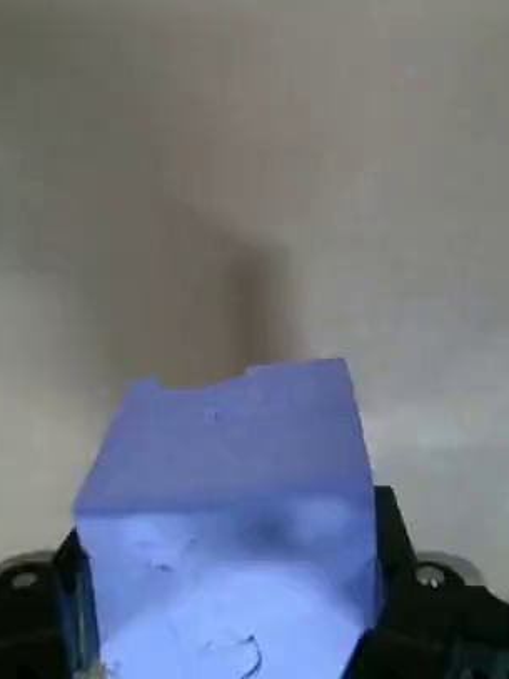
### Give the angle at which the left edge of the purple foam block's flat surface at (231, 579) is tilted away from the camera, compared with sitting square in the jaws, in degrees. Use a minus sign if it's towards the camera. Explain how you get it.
Normal (right, down, forward): (-0.01, 0.24, -0.97)
Line between the fingertips: (1.00, -0.01, -0.05)
Result: -2

